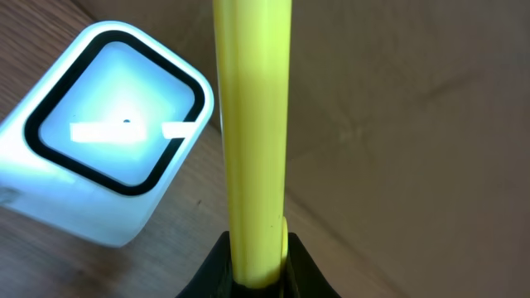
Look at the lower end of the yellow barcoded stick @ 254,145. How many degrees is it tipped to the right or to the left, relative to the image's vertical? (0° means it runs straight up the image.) to the right by 1 deg
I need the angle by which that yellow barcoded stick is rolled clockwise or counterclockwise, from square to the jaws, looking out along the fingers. 0 deg
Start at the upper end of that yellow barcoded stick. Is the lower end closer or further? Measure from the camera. further
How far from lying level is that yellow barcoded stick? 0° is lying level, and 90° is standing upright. 35 deg
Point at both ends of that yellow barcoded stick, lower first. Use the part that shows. 256,288 and 252,0
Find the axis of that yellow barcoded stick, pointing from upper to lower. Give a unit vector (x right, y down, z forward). [0.00, 0.94, 0.35]
